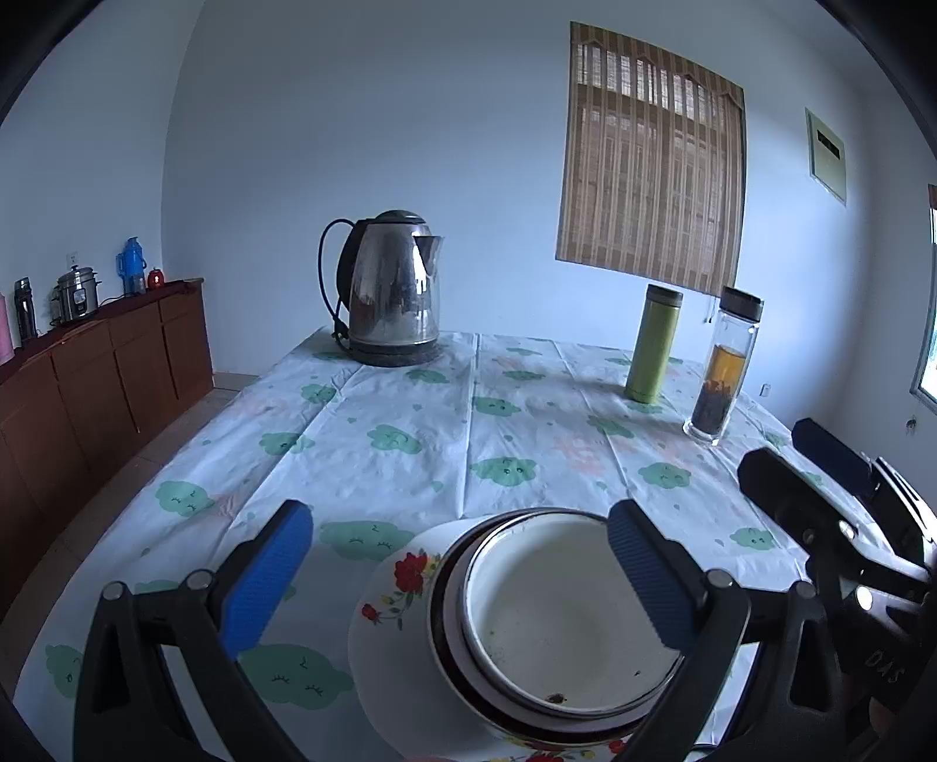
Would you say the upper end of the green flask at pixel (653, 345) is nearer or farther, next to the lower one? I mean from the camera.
nearer

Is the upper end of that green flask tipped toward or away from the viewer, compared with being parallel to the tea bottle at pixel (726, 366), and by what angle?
1 deg away

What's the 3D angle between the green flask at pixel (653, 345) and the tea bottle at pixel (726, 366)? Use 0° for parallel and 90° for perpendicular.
2 deg

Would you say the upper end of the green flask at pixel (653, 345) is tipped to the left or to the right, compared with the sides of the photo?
right

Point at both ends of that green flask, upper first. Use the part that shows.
(666, 287) and (638, 402)

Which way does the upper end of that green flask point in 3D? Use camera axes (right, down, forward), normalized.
x=0.10, y=-0.92, z=-0.37

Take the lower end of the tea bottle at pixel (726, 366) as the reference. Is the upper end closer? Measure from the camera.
yes

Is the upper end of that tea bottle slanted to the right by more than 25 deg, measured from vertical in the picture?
no

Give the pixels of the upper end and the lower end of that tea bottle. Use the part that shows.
(744, 291) and (701, 440)

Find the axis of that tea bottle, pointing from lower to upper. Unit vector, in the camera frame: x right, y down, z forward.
x=0.08, y=-0.92, z=-0.38

